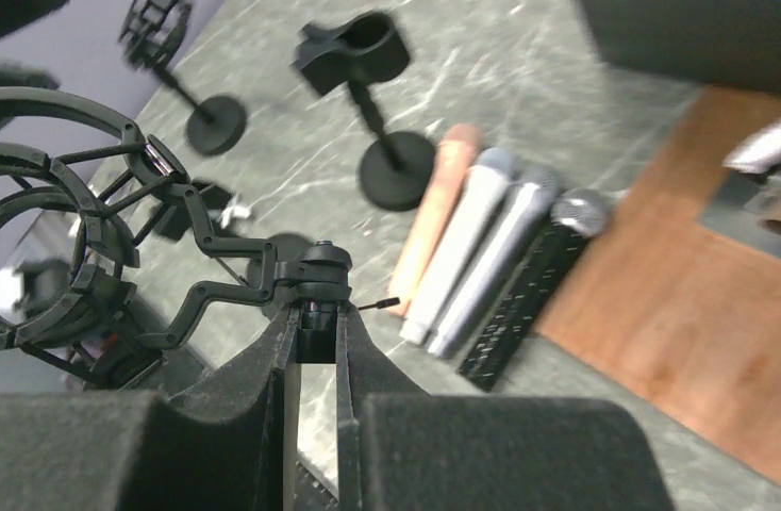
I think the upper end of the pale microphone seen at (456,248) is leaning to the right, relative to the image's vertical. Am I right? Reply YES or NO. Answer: YES
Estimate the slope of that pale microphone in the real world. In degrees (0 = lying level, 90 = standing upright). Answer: 5 deg
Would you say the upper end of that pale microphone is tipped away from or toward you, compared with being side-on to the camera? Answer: away
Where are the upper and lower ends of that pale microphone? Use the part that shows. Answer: (504,149) and (410,342)
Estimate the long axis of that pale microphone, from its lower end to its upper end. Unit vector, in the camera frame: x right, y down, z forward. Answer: x=0.44, y=-0.89, z=0.11
